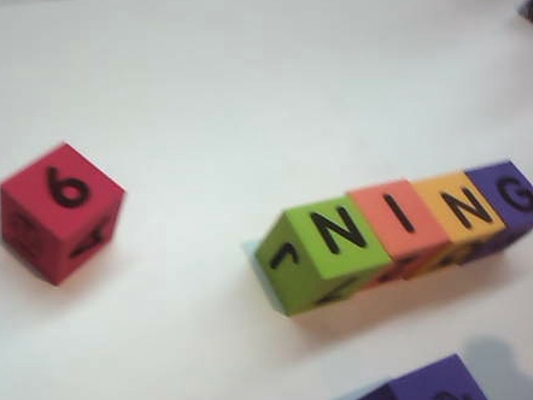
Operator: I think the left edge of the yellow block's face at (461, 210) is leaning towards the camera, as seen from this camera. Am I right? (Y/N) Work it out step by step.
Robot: Normal (right, down, forward): x=0.38, y=-0.59, z=-0.71
Result: Y
